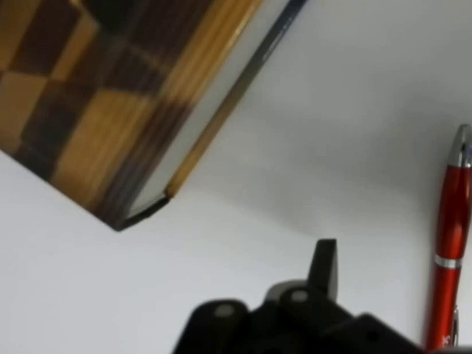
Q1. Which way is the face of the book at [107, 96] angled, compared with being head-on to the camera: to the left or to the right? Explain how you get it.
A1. Normal (right, down, forward): [-0.35, 0.27, -0.90]
Result: left

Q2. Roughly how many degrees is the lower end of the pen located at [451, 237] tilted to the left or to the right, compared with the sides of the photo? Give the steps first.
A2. Ends: lower [437, 352]; upper [465, 124]
Result: left by 7 deg

